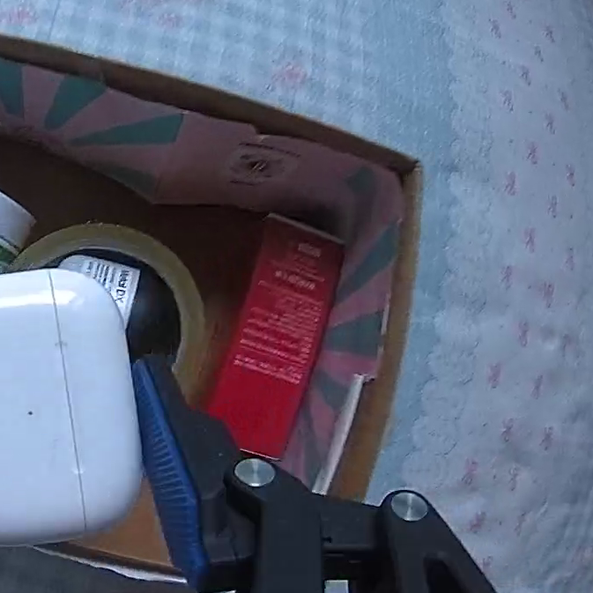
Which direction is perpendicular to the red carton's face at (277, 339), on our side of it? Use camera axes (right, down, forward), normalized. (0.37, -0.07, -0.93)
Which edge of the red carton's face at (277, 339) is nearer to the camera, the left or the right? Left.
